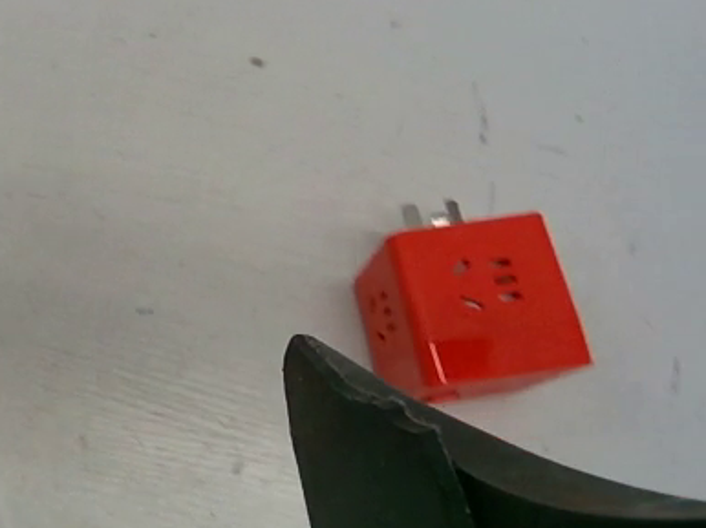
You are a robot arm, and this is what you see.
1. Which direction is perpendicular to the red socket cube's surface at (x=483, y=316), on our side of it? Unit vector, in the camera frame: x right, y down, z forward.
x=0.20, y=-0.34, z=-0.92
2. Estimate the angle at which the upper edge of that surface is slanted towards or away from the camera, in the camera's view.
away by 17 degrees
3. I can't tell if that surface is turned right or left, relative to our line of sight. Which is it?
right
